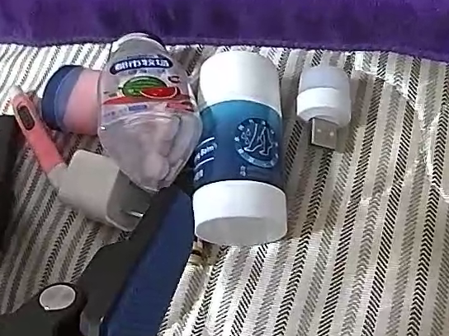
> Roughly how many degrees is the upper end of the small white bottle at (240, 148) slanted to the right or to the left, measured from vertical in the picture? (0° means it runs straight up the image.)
1° to the right
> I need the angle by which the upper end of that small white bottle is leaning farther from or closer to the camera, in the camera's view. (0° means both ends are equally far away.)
28° farther from the camera
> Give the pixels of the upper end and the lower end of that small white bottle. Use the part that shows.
(242, 51) and (240, 245)
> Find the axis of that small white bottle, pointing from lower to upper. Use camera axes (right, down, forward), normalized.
x=0.03, y=-0.91, z=0.42
